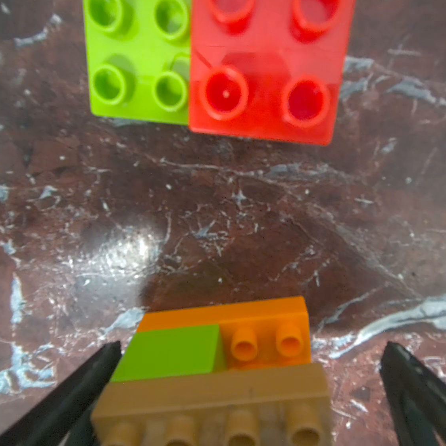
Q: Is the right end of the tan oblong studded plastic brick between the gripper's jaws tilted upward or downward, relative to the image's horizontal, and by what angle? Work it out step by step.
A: Ends: right (330, 402); left (92, 410)
Result: Up by 2 degrees.
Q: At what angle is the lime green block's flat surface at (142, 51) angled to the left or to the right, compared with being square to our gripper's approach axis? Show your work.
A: Normal (right, down, forward): x=-0.15, y=0.38, z=-0.91
Fingers: x=0.10, y=-0.50, z=0.86
Result: Left by 3 degrees.
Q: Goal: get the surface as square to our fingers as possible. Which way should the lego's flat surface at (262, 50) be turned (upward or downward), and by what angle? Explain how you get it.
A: Normal (right, down, forward): x=-0.13, y=0.37, z=-0.92
Fingers: x=0.10, y=-0.50, z=0.86
Result: Turn it down by 8 degrees.
